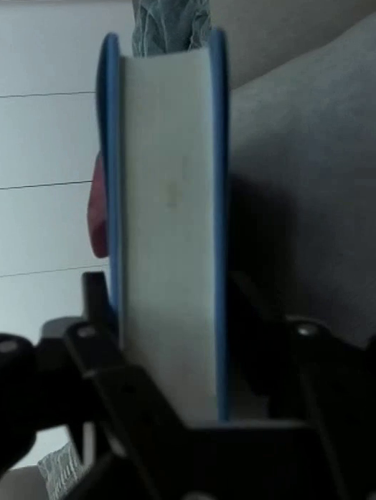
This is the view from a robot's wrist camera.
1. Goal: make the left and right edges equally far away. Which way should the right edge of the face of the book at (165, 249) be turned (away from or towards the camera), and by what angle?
turn it towards the camera by 4°
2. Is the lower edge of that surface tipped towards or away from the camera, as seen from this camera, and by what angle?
away by 6°
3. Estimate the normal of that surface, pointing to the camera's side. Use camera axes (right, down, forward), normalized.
x=0.12, y=0.11, z=-0.99
